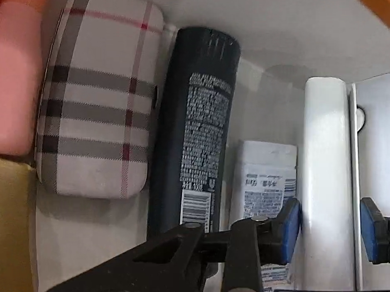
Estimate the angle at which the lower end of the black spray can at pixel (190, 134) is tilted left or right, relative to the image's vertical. 7° left
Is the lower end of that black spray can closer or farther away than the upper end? Closer
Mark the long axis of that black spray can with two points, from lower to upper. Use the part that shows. (183, 242) and (209, 27)
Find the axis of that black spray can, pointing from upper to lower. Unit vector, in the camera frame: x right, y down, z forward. (-0.11, 0.98, -0.18)
